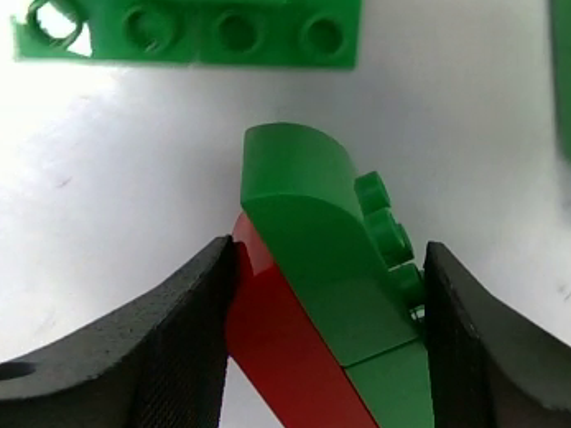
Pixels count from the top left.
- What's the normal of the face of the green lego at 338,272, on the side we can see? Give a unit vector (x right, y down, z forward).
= x=-0.01, y=0.57, z=-0.82
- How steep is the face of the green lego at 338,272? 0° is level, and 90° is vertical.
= 9°.
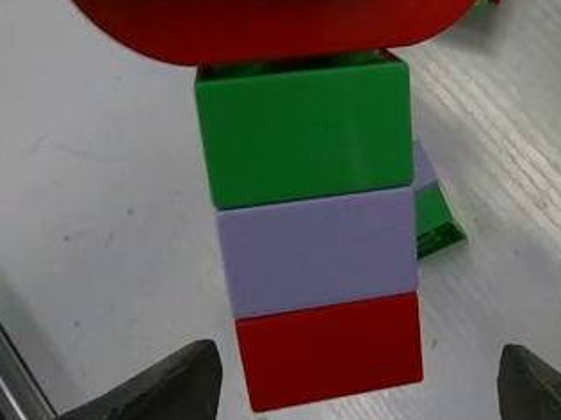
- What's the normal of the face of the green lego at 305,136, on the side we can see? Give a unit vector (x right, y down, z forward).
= x=0.06, y=0.36, z=-0.93
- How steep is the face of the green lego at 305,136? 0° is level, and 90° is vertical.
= 41°.
